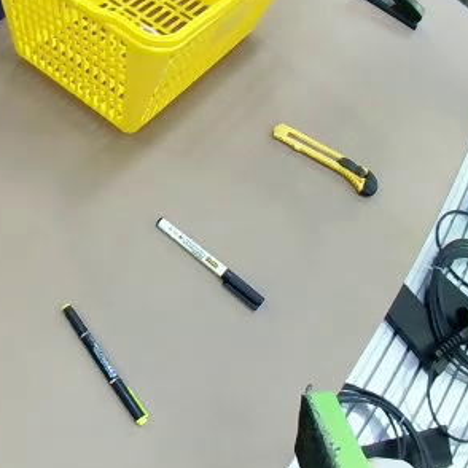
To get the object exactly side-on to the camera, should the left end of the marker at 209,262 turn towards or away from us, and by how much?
Turn it 6° towards us.
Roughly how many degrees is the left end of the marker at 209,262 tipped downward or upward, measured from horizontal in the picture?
40° up.
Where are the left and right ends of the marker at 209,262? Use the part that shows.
158,220 and 260,304
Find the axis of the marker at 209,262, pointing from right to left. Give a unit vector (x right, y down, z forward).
[-0.78, -0.62, 0.10]
